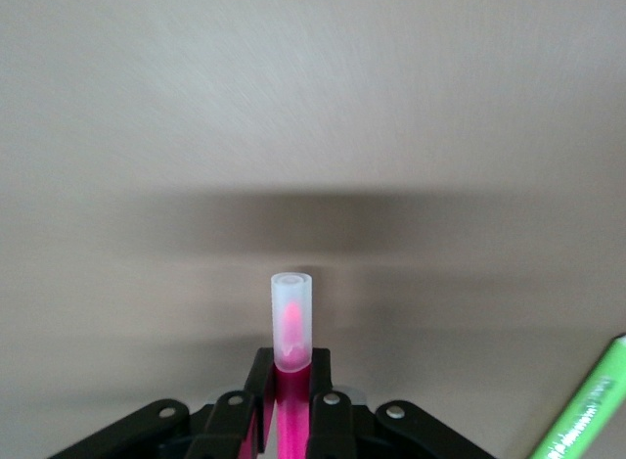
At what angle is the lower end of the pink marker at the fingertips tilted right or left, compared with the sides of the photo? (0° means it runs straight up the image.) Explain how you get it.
Ends: lower x=292, y=458; upper x=292, y=273
Result: 0 deg.

